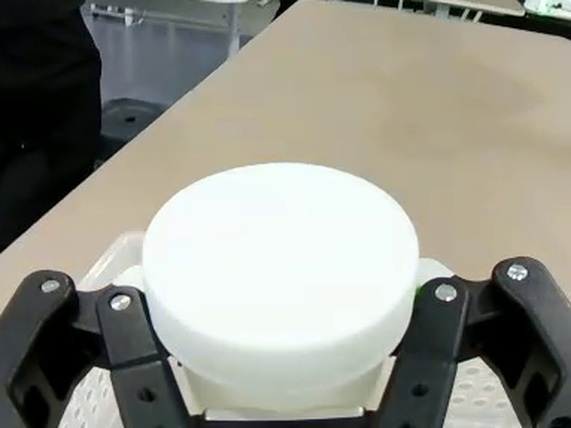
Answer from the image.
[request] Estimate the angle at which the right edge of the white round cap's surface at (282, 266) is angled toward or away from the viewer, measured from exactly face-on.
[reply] 3 degrees toward
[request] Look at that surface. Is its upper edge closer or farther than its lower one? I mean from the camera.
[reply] farther
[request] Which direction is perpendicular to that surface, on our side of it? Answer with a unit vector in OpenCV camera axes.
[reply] (-0.04, -0.73, -0.68)
